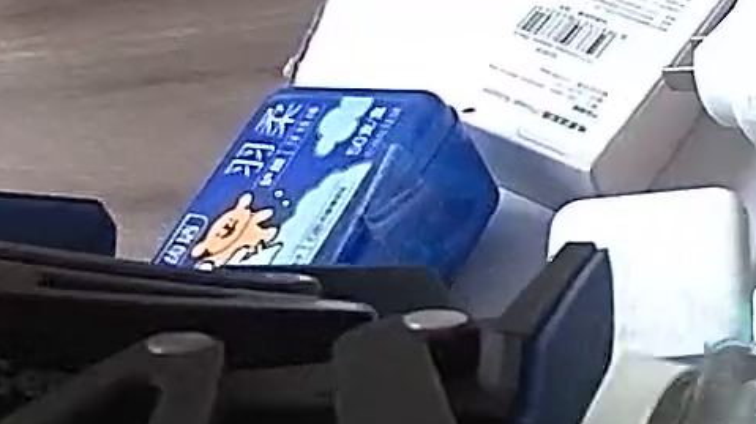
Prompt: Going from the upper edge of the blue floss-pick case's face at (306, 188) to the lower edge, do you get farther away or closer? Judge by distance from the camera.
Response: closer

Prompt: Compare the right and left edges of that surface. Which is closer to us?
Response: right

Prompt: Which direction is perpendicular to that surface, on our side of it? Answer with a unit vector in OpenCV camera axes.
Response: [-0.41, -0.59, -0.69]

